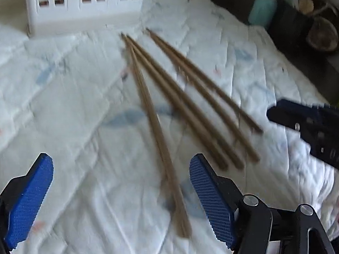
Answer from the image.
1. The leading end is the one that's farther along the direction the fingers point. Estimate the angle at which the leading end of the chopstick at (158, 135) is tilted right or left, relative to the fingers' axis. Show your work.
Ends: upper (123, 33); lower (188, 237)
Axis, lower to upper (right, down, forward): (-0.30, -0.80, 0.53)
Fingers: (-0.22, -0.38, 0.90)
Result: left by 11°
